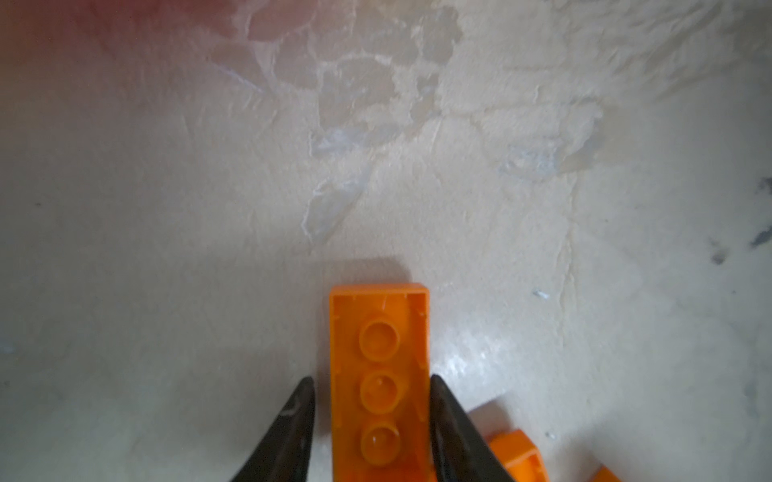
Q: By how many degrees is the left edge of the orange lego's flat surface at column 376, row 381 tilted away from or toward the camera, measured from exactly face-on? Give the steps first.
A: Normal (right, down, forward): x=0.09, y=0.03, z=-1.00
Result: Toward by 3 degrees
